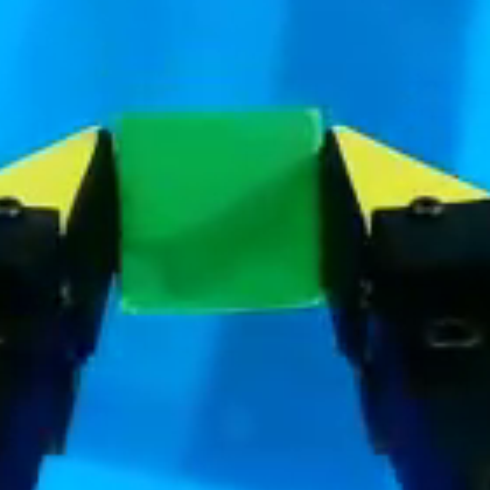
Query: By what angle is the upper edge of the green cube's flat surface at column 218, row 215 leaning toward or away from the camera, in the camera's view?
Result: toward the camera by 7°
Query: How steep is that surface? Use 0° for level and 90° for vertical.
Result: 10°
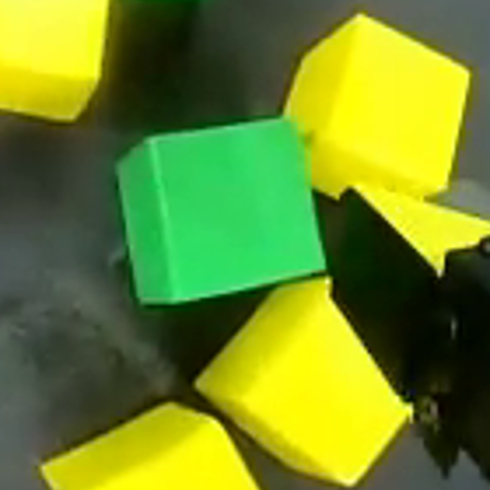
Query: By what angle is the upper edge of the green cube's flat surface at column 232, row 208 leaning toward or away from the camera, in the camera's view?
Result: away from the camera by 6°
